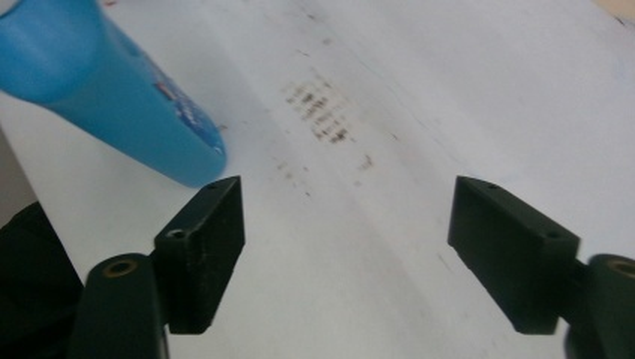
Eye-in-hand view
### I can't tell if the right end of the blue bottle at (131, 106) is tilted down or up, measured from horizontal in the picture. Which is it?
Down.

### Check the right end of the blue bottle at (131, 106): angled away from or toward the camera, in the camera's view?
Away.

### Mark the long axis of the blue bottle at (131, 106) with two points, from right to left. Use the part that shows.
(220, 172) and (2, 12)

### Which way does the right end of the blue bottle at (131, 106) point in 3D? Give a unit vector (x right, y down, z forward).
[0.09, 0.25, 0.96]

